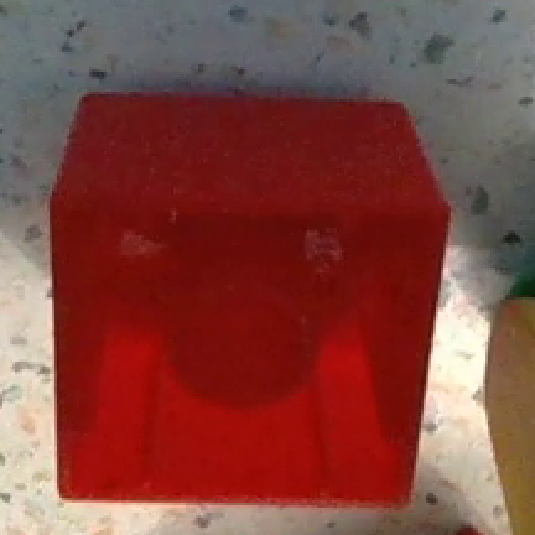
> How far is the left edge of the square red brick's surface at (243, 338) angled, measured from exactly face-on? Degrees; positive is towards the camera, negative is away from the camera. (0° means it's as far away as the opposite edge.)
1
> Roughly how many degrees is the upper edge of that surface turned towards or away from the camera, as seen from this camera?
towards by 36°
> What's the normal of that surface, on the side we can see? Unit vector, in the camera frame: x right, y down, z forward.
(0.04, 0.53, -0.85)
